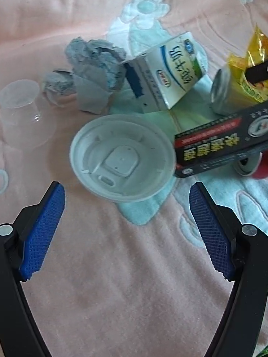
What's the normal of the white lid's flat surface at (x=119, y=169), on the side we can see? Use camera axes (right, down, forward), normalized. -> (0.09, -0.54, -0.83)
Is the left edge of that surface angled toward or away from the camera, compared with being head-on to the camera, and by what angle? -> 3 degrees toward the camera
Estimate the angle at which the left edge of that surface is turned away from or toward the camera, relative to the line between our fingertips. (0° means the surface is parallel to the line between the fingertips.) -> 3 degrees toward the camera
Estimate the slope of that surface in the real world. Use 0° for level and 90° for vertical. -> 6 degrees
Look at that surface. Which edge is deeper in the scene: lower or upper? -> the upper edge
